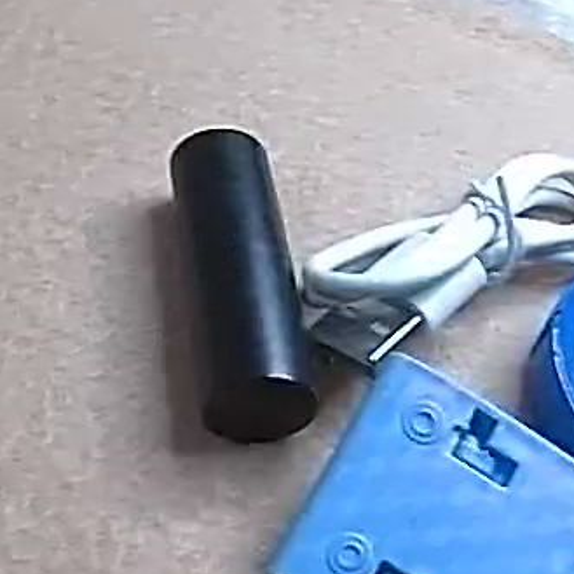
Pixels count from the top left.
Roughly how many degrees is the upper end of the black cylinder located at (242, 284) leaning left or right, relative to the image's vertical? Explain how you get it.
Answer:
Ends: upper (217, 128); lower (263, 442)
Result: 8° left
